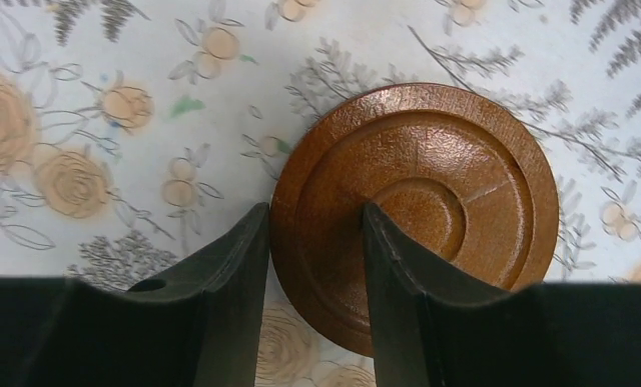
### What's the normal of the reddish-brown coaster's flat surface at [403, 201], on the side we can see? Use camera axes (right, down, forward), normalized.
x=-0.02, y=0.24, z=-0.97

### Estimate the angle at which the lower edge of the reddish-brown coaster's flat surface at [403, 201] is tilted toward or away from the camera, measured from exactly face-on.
away from the camera by 15 degrees

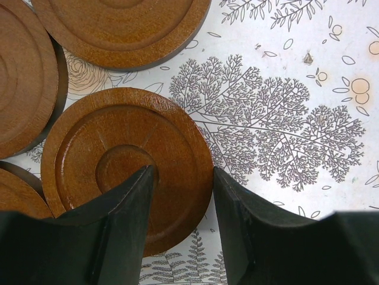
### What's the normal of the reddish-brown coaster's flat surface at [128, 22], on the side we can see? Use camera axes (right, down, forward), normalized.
x=-0.03, y=0.03, z=-1.00

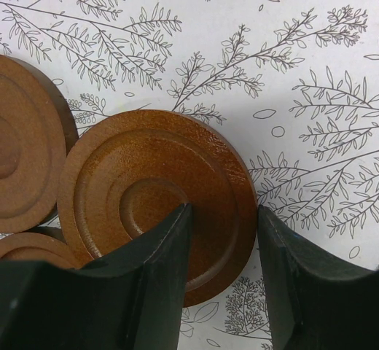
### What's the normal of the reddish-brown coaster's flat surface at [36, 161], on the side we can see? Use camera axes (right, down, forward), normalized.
x=-0.42, y=0.11, z=-0.90

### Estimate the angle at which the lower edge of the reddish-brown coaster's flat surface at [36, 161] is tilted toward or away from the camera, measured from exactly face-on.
away from the camera by 7 degrees

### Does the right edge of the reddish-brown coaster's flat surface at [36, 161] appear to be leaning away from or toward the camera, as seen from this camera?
toward the camera

